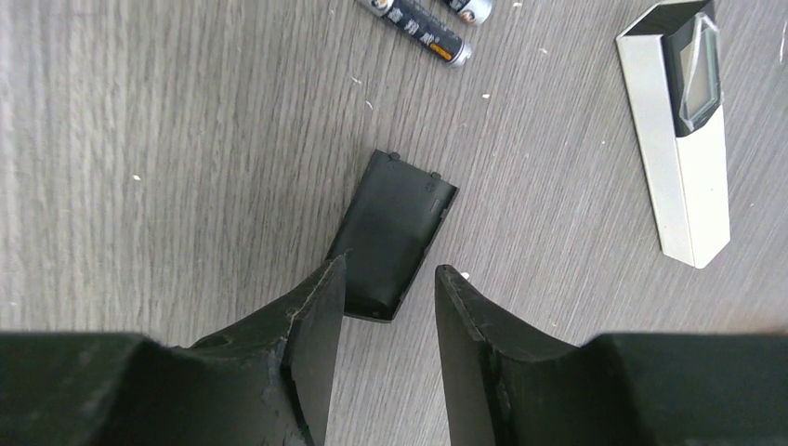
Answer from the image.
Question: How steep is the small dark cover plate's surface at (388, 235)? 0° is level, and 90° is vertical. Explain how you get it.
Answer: Normal (right, down, forward): x=0.37, y=0.36, z=-0.86
Up: x=0.43, y=0.35, z=-0.83
Result: 4°

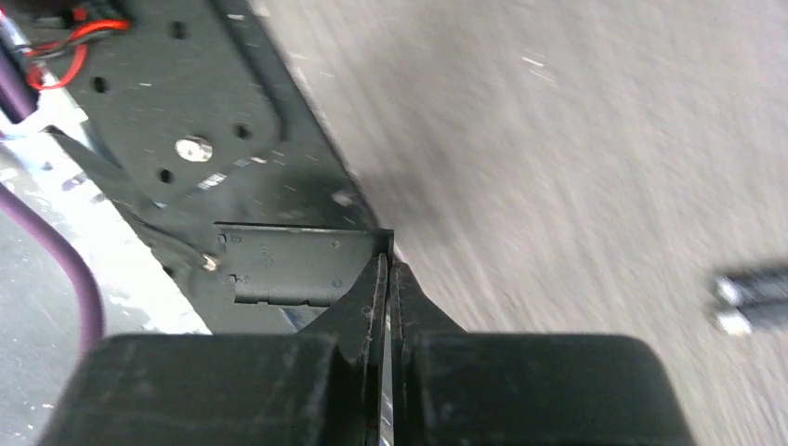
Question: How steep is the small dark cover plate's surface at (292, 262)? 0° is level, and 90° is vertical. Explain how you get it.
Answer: Normal (right, down, forward): x=-0.03, y=0.27, z=-0.96
Up: x=-0.08, y=0.37, z=-0.93
Result: 6°

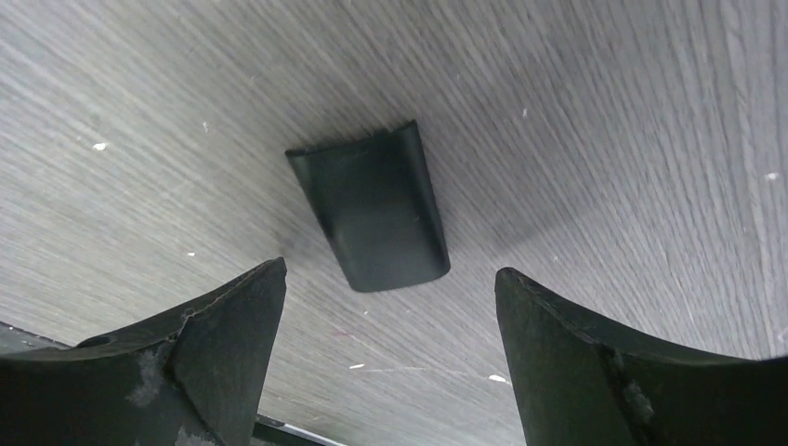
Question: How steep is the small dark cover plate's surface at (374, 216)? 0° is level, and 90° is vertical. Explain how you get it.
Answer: Normal (right, down, forward): x=0.01, y=0.65, z=-0.76
Up: x=0.03, y=0.71, z=-0.71
Result: 5°

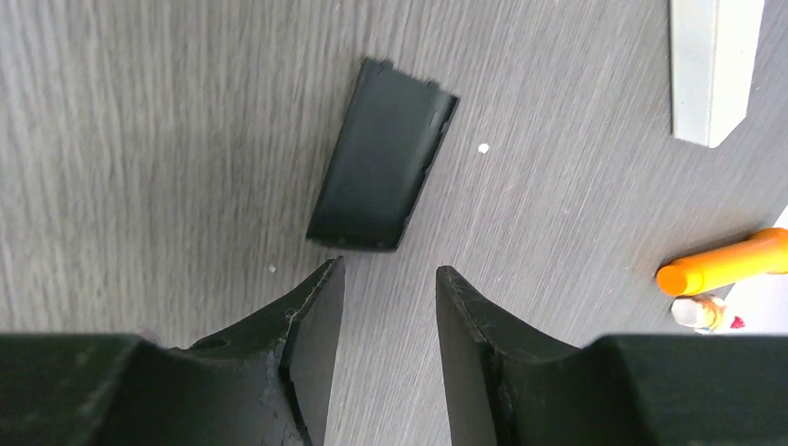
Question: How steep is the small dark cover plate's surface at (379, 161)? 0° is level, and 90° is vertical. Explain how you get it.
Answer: Normal (right, down, forward): x=0.52, y=0.44, z=-0.73
Up: x=0.51, y=0.44, z=-0.74
Result: 1°

